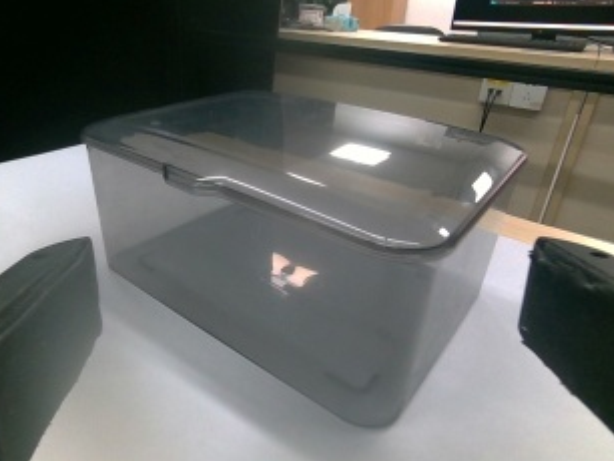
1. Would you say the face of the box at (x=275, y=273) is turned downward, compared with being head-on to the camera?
Yes
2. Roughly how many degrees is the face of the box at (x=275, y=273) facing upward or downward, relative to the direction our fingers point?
9 deg downward
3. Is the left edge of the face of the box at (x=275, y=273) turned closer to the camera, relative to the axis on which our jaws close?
No
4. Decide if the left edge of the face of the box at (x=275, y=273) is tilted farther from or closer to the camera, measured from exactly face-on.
Farther from the camera
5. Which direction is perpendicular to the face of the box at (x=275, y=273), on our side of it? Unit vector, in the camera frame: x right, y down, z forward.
x=-0.57, y=0.36, z=-0.74
